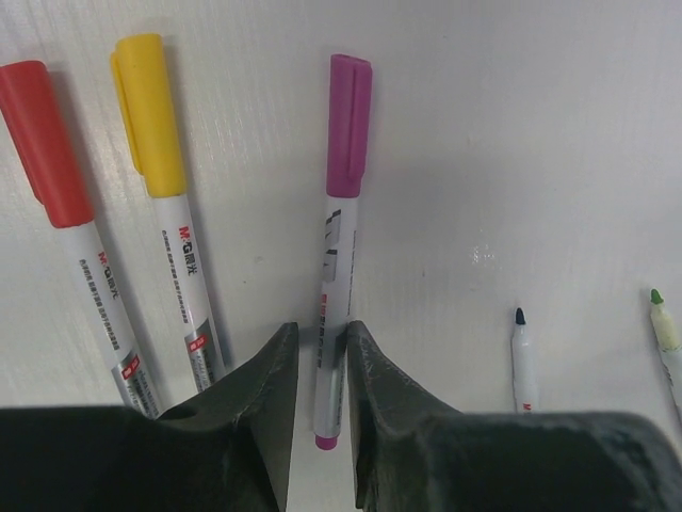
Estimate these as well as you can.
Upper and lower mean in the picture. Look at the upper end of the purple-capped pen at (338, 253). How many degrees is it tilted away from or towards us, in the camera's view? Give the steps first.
Ends: upper (353, 55); lower (323, 449)
Axis, lower to upper (right, down, forward): (0.07, -0.95, -0.31)
Result: towards by 22°
